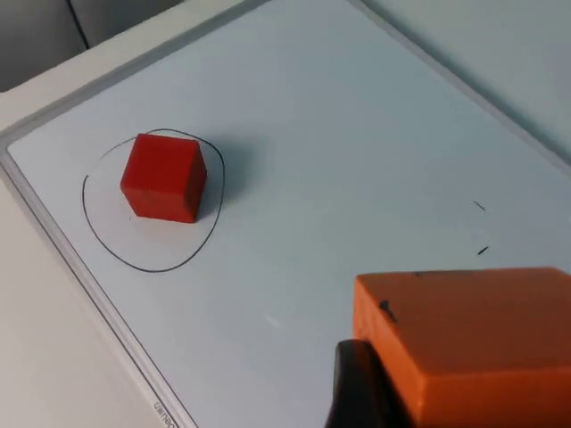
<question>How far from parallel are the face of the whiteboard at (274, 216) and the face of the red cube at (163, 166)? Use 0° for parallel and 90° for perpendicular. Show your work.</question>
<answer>Normal (right, down, forward): (-0.02, -0.49, -0.87)
Other normal: (0.00, -0.43, -0.90)
Result: 4 degrees</answer>
